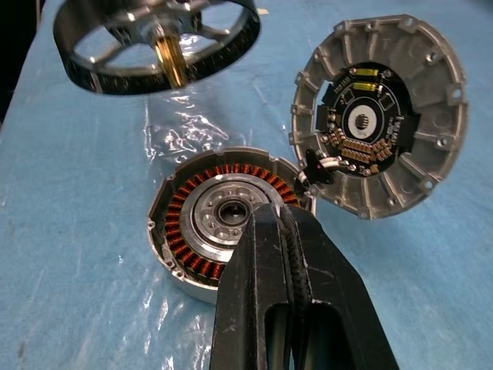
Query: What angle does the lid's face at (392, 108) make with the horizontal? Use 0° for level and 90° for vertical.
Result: 69 deg.
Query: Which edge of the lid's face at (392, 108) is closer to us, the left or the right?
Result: The right edge.
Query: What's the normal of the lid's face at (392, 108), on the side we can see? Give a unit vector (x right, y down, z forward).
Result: (-0.84, 0.13, -0.52)
